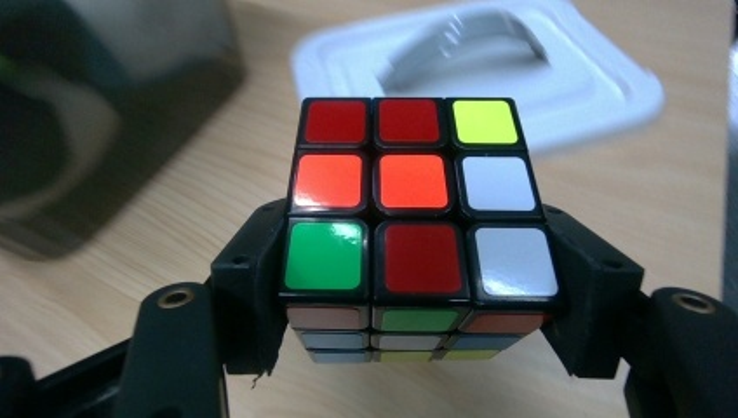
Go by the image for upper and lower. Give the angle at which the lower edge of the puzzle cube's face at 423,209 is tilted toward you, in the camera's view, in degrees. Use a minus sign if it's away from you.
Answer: 31
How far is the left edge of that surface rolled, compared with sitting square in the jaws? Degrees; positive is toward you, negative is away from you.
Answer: -1
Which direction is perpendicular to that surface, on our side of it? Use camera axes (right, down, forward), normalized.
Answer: x=-0.01, y=-0.51, z=-0.86
